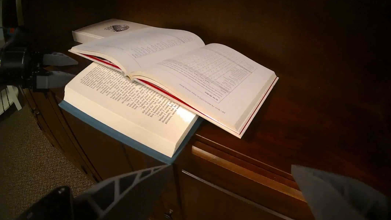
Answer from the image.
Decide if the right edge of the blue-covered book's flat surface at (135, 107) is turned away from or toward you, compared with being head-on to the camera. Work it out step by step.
Normal (right, down, forward): (-0.09, -0.58, -0.81)
Result: Toward.
